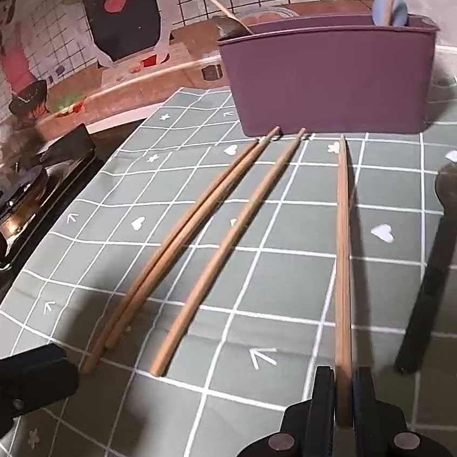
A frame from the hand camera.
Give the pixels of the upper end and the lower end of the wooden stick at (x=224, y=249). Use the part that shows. (x=306, y=130) and (x=156, y=376)
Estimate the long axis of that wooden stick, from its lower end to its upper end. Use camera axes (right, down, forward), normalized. [0.46, -0.69, 0.56]
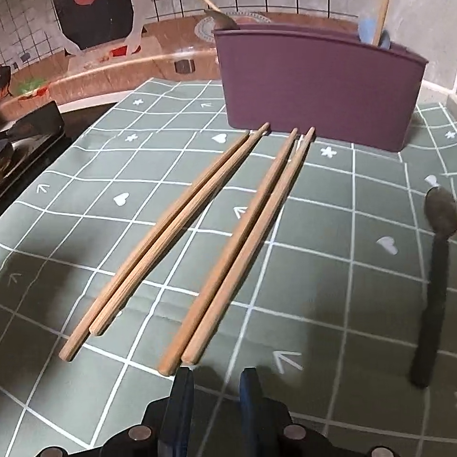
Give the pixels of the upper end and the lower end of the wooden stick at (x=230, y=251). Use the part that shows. (x=298, y=129) and (x=162, y=374)
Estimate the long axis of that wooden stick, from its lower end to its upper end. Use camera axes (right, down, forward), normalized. [0.40, -0.67, 0.63]
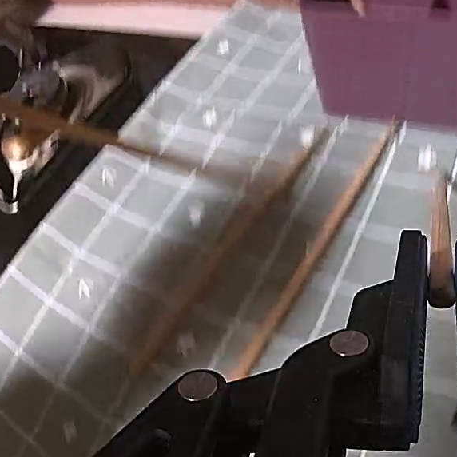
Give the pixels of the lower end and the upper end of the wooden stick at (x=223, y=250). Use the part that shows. (x=128, y=373) and (x=325, y=129)
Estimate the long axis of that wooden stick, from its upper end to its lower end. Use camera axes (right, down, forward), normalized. [-0.62, 0.72, -0.31]
